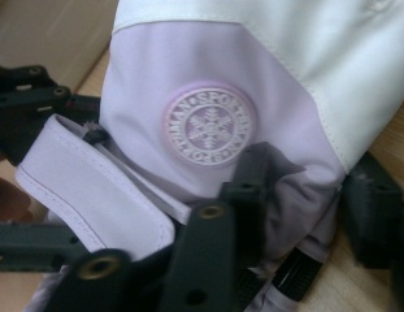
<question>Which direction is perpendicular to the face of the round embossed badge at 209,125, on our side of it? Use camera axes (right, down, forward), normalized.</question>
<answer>(-0.26, 0.37, -0.89)</answer>
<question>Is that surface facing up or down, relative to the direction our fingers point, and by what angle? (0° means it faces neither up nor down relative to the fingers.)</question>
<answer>4° down</answer>
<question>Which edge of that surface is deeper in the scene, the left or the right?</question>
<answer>left</answer>
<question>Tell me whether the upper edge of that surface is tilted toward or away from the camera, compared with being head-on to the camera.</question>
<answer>toward</answer>
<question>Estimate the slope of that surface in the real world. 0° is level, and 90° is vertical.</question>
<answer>47°</answer>
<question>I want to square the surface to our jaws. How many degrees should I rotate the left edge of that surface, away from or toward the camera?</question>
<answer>turn it 2° toward the camera</answer>
